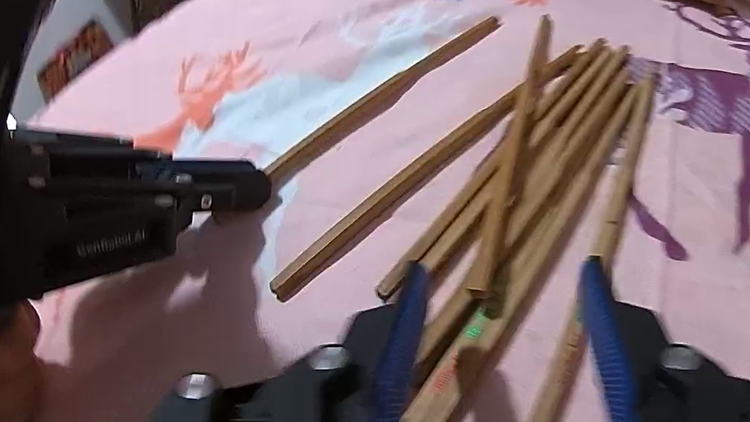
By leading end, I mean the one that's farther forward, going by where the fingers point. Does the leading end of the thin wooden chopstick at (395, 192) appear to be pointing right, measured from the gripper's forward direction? Yes.
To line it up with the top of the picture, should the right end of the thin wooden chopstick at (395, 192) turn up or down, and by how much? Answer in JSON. {"turn": "down", "degrees": 39}
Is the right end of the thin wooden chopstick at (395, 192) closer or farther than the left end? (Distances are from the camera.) Farther.
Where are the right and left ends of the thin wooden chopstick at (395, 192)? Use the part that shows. (519, 92) and (274, 294)
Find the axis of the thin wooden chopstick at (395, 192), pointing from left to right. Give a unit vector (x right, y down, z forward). (0.74, -0.61, 0.26)
